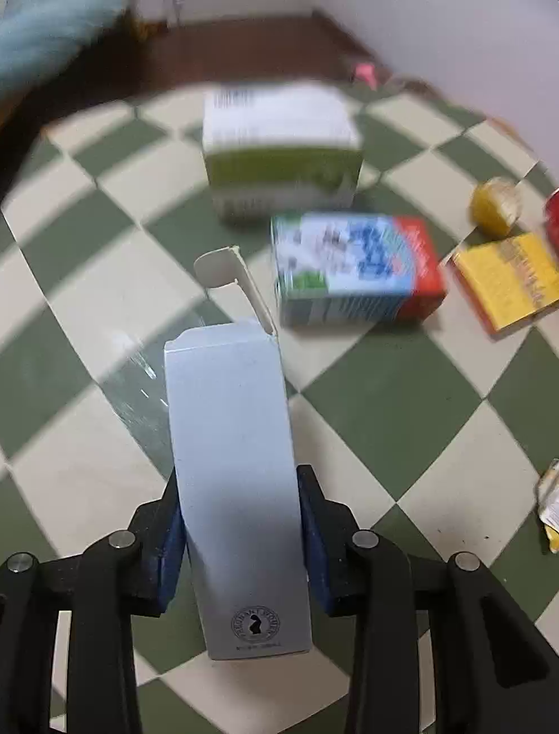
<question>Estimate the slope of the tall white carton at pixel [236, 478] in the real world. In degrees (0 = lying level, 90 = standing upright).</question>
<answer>7 degrees.</answer>
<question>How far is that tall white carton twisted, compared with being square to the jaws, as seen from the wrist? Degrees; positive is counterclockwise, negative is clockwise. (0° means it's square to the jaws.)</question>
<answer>7</answer>
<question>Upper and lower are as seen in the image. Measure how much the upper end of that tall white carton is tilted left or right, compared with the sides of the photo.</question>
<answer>7 degrees left.</answer>
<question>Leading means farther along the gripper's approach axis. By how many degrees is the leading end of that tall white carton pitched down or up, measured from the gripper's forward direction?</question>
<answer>67 degrees up.</answer>
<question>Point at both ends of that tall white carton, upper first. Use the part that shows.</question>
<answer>[216, 295] and [259, 658]</answer>
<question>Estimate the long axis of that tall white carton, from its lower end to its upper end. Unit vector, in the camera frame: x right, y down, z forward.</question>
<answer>[-0.13, -0.98, 0.17]</answer>
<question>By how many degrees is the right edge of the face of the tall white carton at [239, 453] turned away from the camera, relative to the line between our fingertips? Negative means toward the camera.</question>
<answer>-2</answer>
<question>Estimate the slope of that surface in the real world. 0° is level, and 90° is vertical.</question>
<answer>8 degrees.</answer>
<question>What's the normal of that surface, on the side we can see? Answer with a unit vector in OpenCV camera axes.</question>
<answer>[0.08, -0.17, -0.98]</answer>
